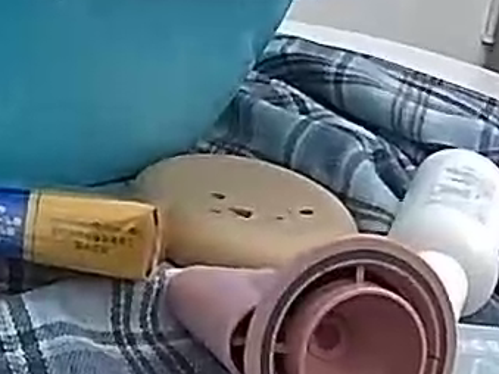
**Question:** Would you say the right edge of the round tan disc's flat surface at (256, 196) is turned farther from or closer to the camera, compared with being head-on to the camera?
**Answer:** farther

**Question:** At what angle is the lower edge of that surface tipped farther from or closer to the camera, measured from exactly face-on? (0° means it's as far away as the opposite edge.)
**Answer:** 65° closer

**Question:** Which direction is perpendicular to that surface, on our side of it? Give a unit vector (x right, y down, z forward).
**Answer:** (0.21, -0.89, -0.40)

